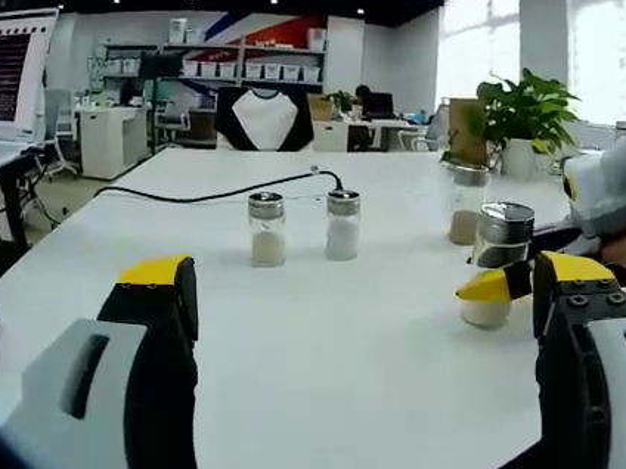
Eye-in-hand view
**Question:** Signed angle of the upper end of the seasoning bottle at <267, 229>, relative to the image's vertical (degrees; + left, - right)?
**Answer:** 3

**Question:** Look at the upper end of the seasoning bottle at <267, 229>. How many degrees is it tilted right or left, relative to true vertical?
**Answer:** 0 degrees

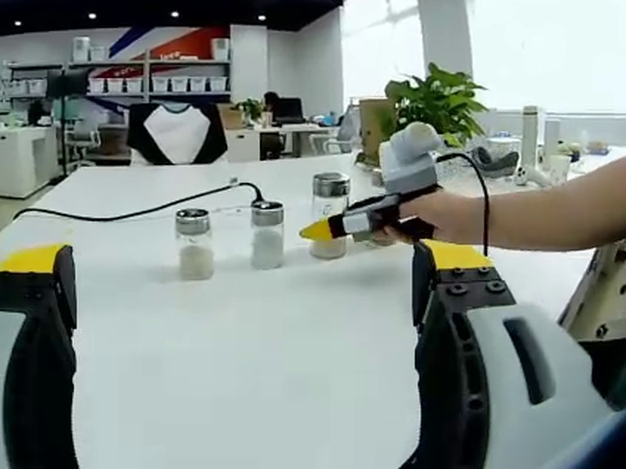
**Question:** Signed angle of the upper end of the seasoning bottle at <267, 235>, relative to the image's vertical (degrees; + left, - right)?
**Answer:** 1

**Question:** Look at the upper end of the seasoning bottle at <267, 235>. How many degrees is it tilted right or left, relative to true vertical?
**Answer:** 1 degree left

